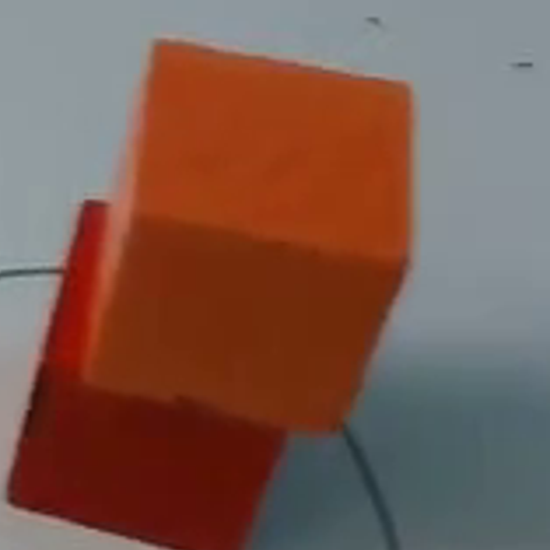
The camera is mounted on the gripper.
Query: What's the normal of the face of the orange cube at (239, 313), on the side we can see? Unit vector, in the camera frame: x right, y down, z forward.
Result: (-0.07, 0.69, -0.72)
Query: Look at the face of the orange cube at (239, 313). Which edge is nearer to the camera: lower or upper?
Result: the upper edge
